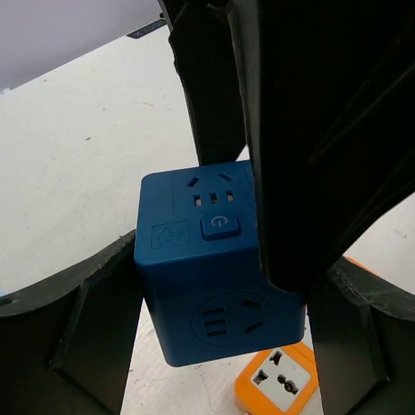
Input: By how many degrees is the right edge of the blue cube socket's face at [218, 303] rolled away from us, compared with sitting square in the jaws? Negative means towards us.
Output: 10
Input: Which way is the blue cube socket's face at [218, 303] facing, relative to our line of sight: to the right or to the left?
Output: right
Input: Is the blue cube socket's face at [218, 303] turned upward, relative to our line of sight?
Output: no
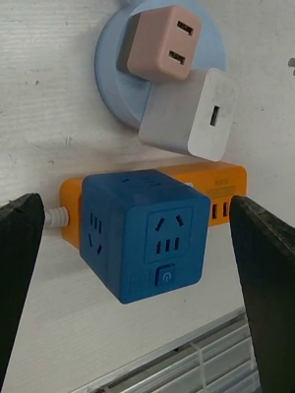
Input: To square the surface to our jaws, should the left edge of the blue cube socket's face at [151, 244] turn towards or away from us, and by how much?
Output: turn it away from us by 31°
